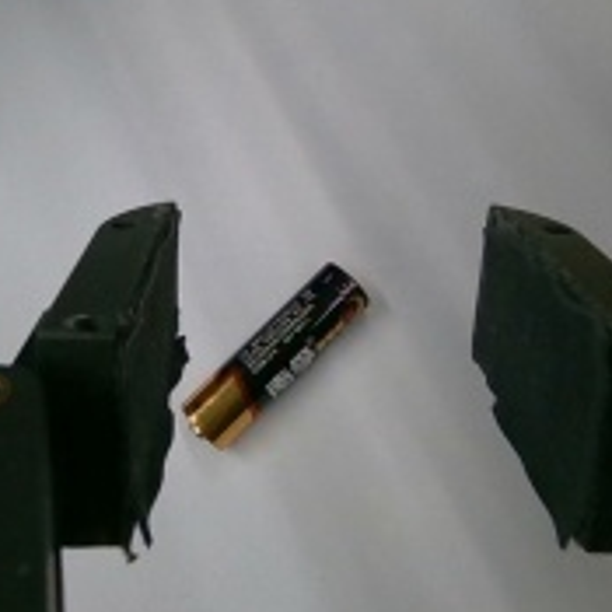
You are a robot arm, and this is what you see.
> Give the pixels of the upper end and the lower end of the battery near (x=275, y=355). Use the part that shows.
(x=351, y=278) and (x=197, y=435)
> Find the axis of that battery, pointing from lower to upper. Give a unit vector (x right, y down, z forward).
x=0.70, y=-0.71, z=0.06
